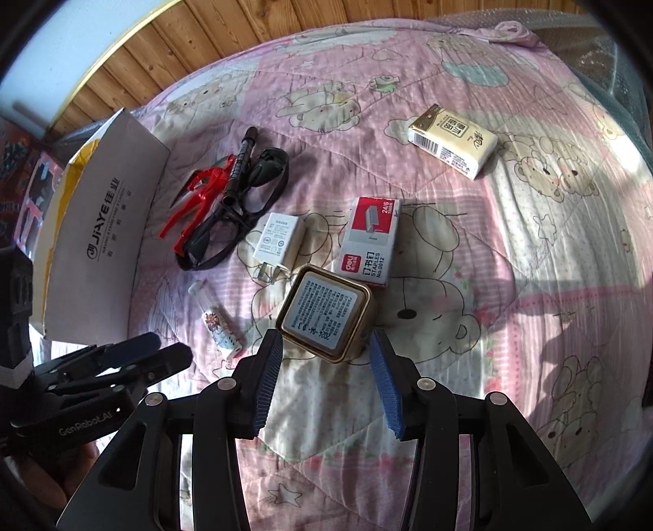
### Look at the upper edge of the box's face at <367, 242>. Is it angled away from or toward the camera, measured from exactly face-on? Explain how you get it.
Normal (right, down, forward): x=-0.29, y=-0.31, z=-0.91
Result: Away from the camera.

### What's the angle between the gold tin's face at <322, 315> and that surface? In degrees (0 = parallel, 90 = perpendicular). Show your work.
Normal (right, down, forward): x=-0.25, y=-0.30, z=-0.92
Other normal: x=-0.29, y=-0.31, z=-0.91
Result: 2°.

